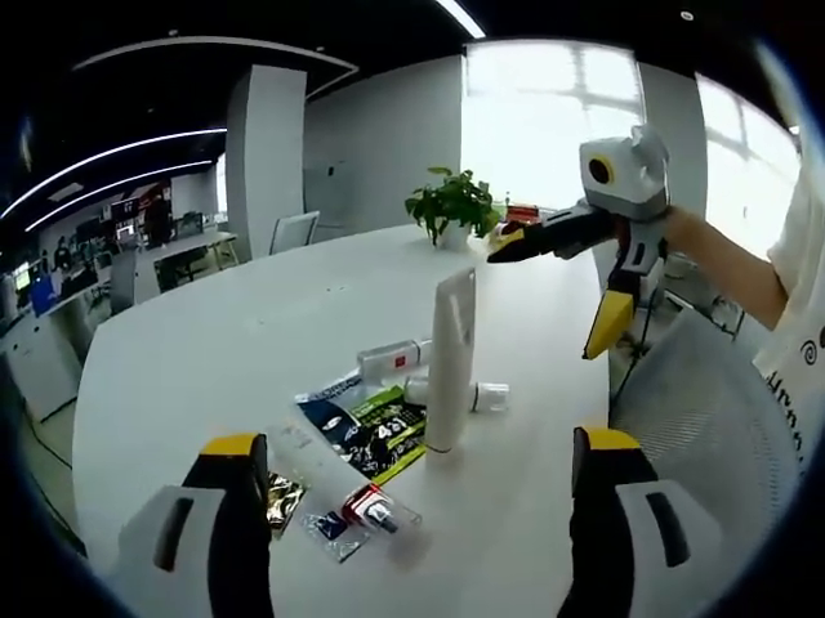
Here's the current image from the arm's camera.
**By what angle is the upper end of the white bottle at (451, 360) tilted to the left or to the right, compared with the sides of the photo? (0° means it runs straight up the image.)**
To the right by 5°

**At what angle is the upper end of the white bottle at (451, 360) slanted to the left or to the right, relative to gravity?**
To the left by 1°

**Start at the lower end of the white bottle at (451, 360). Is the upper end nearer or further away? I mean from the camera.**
Nearer

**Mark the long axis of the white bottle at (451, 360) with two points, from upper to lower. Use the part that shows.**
(457, 267) and (442, 452)

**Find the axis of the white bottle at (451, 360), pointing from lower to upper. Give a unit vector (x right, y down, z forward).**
[0.00, -0.92, -0.39]

